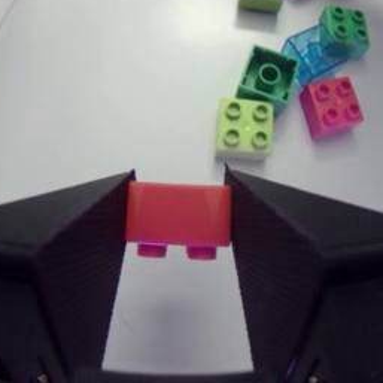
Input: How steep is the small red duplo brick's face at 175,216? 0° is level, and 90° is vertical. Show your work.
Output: Normal (right, down, forward): (0.01, 0.02, -1.00)
Up: (0.01, -0.11, -0.99)
Result: 7°
